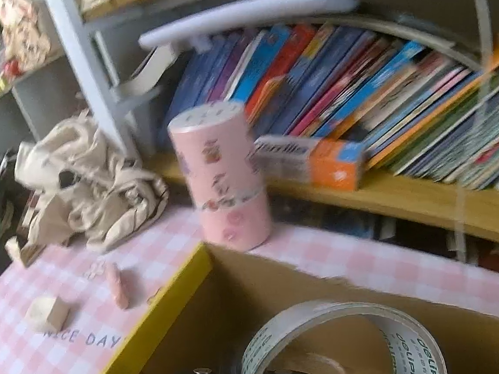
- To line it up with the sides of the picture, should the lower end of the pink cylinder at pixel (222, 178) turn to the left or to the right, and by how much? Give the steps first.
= Ends: lower (246, 251); upper (198, 105)
Result: turn it 18 degrees left
